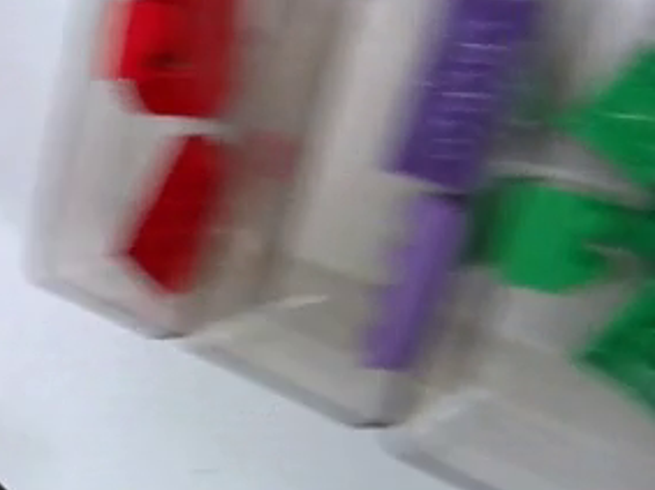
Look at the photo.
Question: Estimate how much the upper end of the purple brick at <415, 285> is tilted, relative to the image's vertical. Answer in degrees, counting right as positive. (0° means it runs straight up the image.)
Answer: 22

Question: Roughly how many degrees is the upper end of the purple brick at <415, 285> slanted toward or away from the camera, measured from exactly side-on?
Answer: Toward by 13 degrees

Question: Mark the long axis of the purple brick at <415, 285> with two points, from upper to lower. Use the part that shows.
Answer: <451, 196> and <381, 371>

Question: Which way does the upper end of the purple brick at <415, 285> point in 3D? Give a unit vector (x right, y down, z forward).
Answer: (0.31, -0.93, -0.22)

